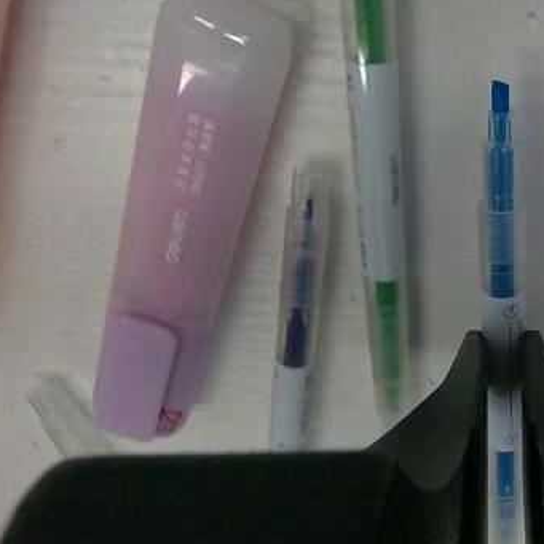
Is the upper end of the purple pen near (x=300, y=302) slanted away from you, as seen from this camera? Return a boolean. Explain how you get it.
Ends: upper (x=315, y=159); lower (x=284, y=450)
Axis, lower to upper (right, down, forward): [0.06, -0.85, -0.52]
Result: false
